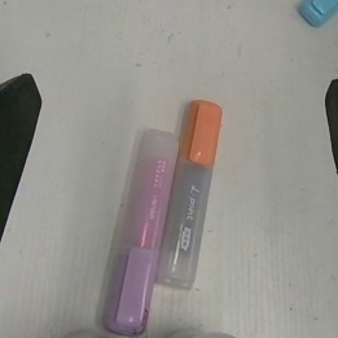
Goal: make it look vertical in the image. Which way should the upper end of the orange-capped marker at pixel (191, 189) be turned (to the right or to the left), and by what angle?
turn it left by 11 degrees
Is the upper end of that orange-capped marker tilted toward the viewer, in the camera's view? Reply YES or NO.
NO
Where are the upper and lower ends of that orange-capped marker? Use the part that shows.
(208, 100) and (173, 287)
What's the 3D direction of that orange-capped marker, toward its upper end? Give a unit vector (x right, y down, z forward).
(0.20, -0.96, 0.19)
